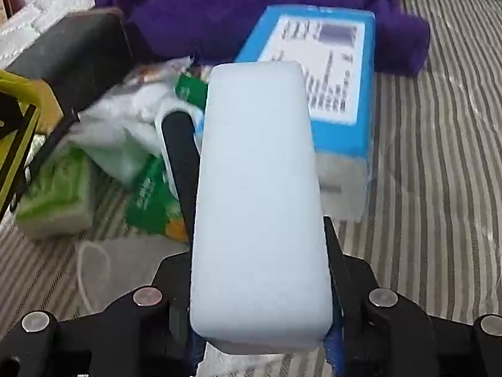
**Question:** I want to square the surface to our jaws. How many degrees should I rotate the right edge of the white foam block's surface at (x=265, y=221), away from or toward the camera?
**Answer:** turn it 2 deg away from the camera

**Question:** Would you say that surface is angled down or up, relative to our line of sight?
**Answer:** up

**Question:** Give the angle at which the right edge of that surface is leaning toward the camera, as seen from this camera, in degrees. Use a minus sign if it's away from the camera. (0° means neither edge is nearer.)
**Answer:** 1

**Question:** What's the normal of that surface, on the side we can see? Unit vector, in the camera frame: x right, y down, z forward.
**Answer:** [-0.05, -0.55, -0.83]

